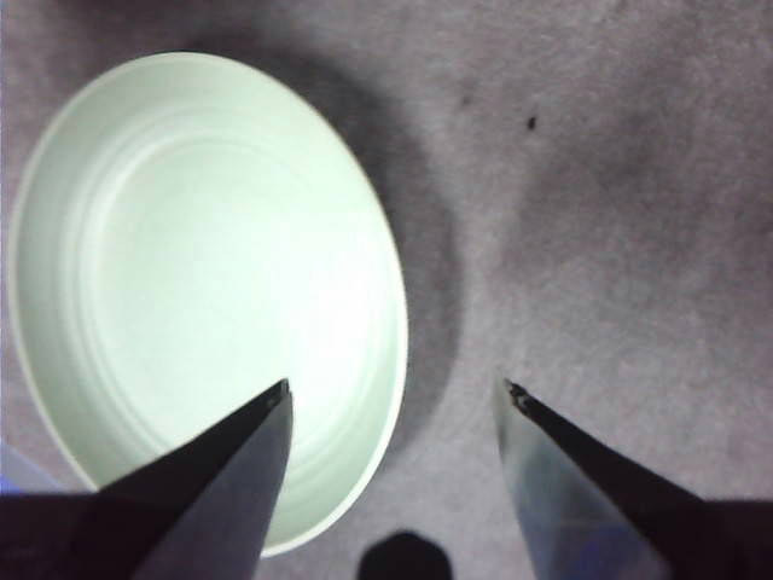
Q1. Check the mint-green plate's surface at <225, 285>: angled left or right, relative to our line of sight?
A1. left

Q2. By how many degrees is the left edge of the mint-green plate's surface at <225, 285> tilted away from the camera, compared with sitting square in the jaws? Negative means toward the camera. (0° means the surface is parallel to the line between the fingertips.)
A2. 27

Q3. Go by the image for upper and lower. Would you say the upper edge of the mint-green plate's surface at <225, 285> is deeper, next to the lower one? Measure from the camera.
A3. no

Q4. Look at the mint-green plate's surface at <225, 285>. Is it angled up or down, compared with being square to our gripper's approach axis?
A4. up

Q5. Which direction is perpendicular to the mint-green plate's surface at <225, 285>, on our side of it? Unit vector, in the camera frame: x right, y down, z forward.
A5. (-0.46, 0.15, -0.87)

